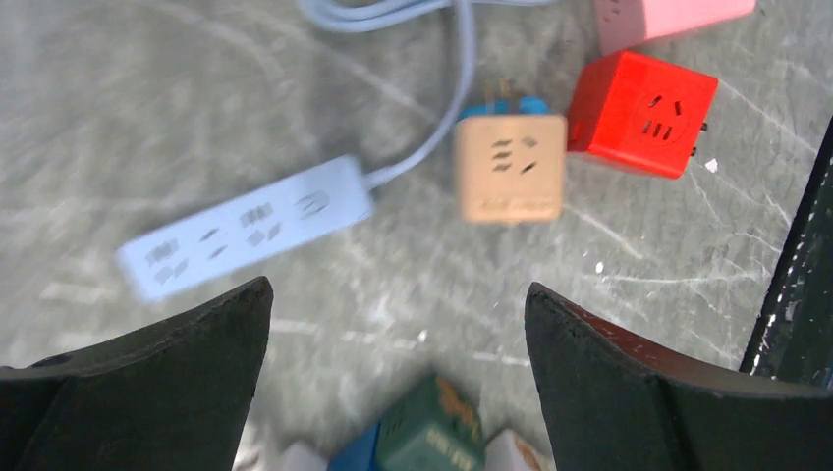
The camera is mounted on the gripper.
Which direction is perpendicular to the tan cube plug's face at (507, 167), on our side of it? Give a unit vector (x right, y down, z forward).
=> (-0.02, 0.20, -0.98)
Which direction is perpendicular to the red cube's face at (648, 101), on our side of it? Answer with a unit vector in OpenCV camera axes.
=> (-0.01, 0.17, -0.98)
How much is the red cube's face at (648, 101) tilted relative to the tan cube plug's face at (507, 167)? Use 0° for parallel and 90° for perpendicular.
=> 2°
